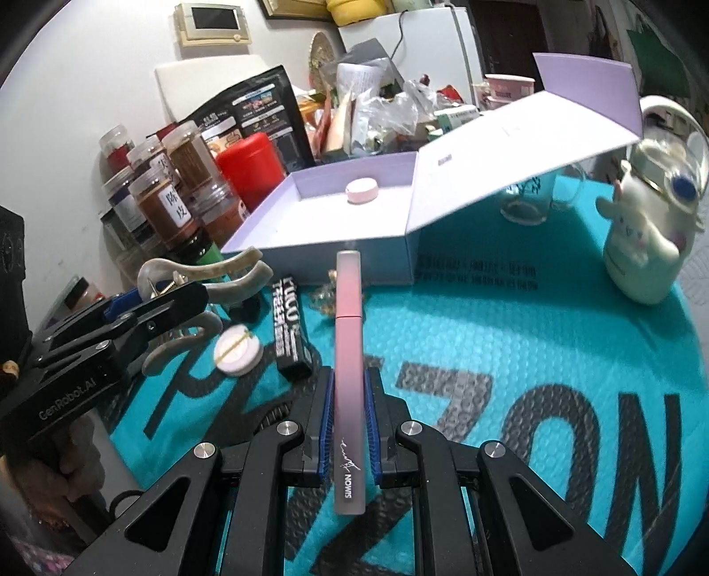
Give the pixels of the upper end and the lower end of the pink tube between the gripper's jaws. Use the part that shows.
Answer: (x=348, y=250) and (x=349, y=515)
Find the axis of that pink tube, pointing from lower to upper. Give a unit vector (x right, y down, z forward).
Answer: [-0.01, -0.83, 0.55]
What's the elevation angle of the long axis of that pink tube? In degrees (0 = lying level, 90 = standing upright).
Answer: 12 degrees
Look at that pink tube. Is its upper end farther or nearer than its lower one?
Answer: Farther
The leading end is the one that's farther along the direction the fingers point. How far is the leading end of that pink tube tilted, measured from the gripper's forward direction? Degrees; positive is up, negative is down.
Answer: 45
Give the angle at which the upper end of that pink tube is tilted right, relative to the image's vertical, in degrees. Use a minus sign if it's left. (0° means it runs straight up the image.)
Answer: 0
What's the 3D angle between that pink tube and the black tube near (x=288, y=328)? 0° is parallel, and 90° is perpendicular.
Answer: 21 degrees
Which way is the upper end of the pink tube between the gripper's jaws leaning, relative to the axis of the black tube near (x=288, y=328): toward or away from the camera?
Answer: Toward the camera
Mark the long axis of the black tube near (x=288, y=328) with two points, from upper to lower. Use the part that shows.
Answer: (x=282, y=277) and (x=296, y=379)
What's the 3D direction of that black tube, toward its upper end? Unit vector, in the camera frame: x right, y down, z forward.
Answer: [-0.27, -0.63, 0.73]
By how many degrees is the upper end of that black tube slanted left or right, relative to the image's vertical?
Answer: Left by 8 degrees
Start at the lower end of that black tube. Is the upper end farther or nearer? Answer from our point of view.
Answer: Farther
